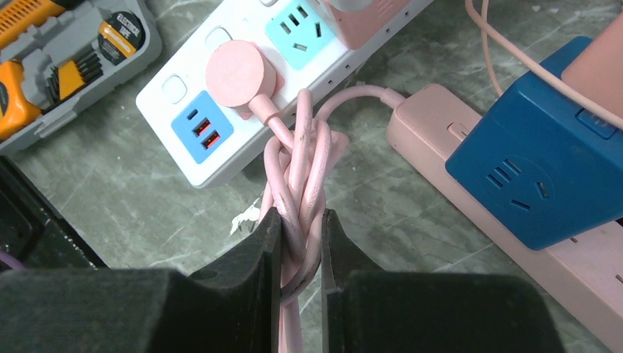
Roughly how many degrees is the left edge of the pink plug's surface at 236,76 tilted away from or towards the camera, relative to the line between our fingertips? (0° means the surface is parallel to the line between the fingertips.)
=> 12° away
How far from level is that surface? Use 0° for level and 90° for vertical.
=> 3°
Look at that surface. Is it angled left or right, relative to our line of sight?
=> left
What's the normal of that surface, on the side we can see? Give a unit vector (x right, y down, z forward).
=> (-0.24, 0.04, -0.97)
